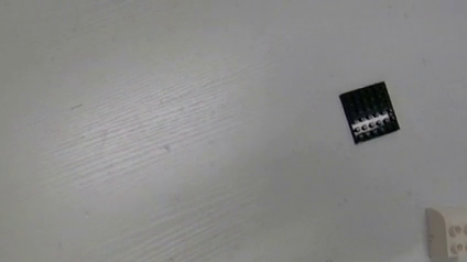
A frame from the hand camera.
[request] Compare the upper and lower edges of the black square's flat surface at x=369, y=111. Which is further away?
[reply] upper
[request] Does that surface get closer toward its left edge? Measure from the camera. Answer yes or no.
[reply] yes
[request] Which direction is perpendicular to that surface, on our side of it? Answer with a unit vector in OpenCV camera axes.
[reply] (0.39, -0.32, -0.86)
